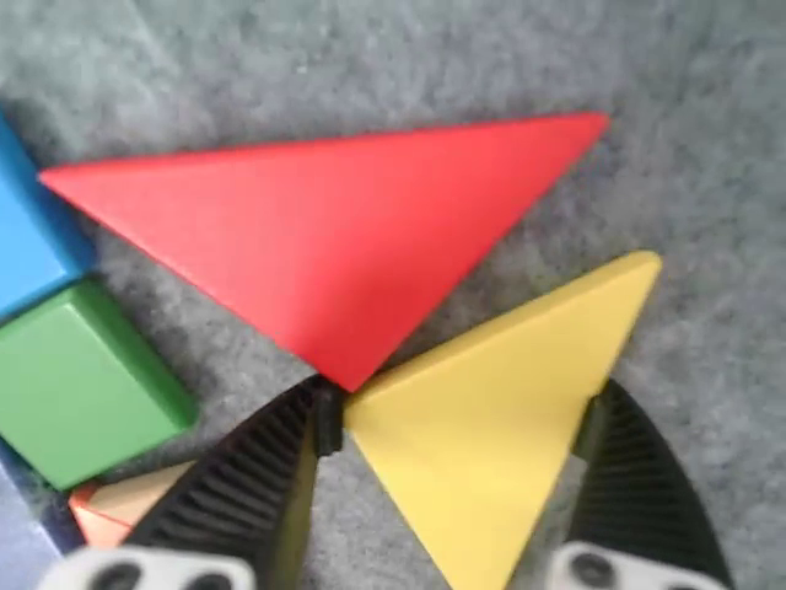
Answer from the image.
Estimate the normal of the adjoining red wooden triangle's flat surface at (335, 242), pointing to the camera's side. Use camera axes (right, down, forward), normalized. [0.04, 0.37, -0.93]
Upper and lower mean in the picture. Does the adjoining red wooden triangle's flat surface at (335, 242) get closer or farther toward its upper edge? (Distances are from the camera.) Closer.
